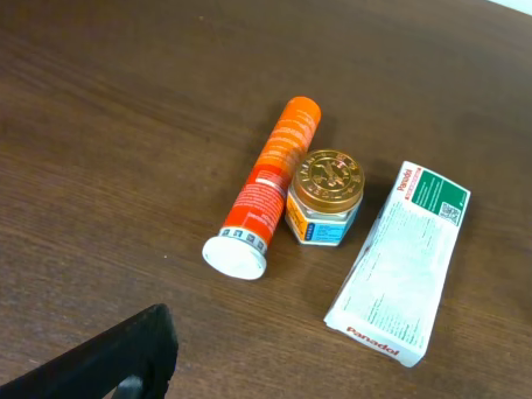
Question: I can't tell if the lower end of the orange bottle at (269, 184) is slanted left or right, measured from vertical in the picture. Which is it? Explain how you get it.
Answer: Ends: lower (228, 275); upper (308, 98)
Result: Left.

